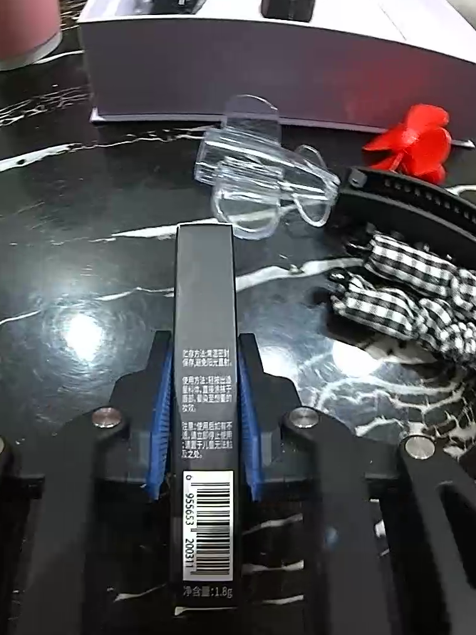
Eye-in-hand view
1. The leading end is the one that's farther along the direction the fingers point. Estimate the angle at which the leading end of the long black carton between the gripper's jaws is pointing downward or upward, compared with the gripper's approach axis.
44° up
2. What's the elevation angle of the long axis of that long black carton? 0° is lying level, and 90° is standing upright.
0°
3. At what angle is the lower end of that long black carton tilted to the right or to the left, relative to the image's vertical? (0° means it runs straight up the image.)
0°
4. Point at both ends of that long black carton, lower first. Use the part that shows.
204,611 and 203,223
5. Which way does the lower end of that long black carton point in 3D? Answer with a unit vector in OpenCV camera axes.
(0.04, 0.94, -0.34)
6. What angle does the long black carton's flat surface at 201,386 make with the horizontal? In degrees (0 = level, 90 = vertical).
3°
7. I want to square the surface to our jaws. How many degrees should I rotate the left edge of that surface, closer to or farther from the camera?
Turn it 3° closer to the camera
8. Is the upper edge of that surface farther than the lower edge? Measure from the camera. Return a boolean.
True
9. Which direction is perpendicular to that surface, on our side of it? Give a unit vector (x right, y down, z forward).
(0.05, -0.35, -0.94)
